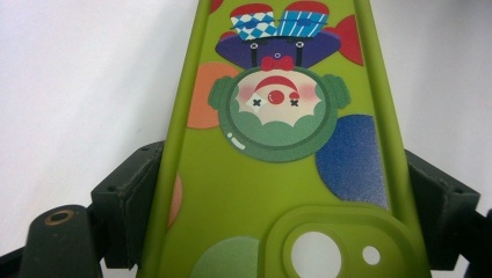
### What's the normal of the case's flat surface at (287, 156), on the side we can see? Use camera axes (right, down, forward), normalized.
[-0.12, -0.42, -0.90]

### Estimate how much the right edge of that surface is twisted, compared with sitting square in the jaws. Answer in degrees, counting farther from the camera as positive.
-7

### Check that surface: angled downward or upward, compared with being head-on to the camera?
Upward

